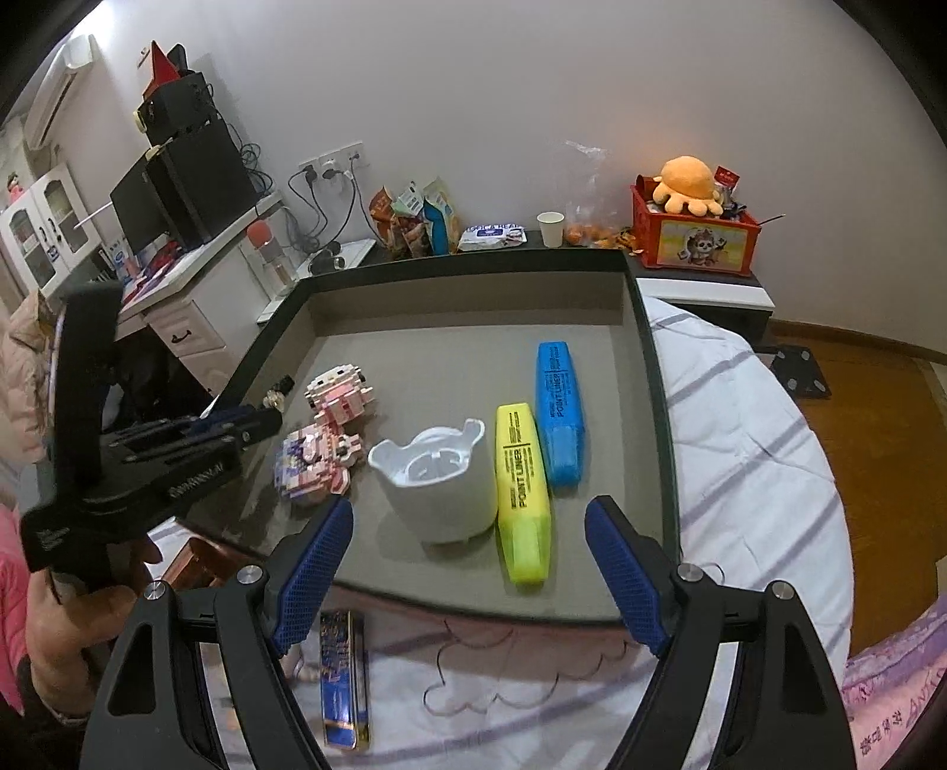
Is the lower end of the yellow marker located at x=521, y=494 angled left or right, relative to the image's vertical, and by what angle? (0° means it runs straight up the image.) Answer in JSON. {"direction": "right", "degrees": 5}
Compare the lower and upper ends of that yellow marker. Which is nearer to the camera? The lower end.
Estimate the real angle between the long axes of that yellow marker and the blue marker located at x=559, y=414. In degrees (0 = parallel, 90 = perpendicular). 6°.
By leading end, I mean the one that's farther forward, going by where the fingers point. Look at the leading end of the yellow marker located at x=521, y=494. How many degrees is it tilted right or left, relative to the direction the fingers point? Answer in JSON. {"direction": "none", "degrees": 0}
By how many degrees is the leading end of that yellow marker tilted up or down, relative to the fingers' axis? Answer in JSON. {"direction": "up", "degrees": 35}
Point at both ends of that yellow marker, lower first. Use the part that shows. x=527, y=583 and x=513, y=404
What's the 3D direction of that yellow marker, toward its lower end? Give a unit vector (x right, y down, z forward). [0.01, 0.73, -0.69]
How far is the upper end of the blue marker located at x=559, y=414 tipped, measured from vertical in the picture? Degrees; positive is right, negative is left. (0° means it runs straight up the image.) -4
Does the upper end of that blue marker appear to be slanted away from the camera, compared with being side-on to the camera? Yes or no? Yes.
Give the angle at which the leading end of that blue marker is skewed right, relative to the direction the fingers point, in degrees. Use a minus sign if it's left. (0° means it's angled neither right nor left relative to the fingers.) 7
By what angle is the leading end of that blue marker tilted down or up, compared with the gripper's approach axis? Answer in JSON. {"direction": "up", "degrees": 35}
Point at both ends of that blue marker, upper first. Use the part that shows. x=553, y=341 and x=563, y=486
